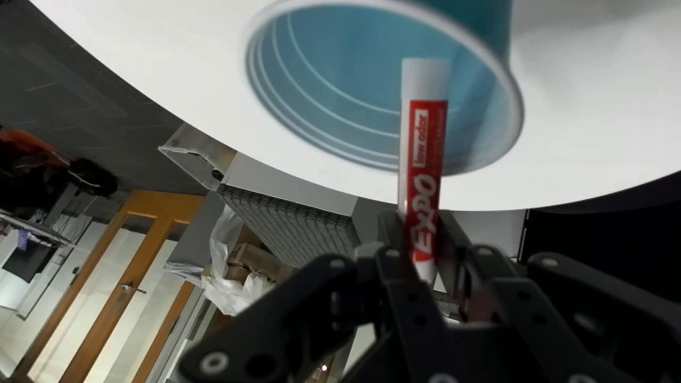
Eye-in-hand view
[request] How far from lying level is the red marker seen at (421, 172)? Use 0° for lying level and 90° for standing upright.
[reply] 42 degrees
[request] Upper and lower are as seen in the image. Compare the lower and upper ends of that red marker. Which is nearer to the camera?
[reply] upper
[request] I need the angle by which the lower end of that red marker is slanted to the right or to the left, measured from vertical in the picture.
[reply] 1 degree left
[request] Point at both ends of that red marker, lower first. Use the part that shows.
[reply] (418, 282) and (423, 58)
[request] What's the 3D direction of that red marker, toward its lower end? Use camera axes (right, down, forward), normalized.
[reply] x=0.05, y=0.95, z=0.32
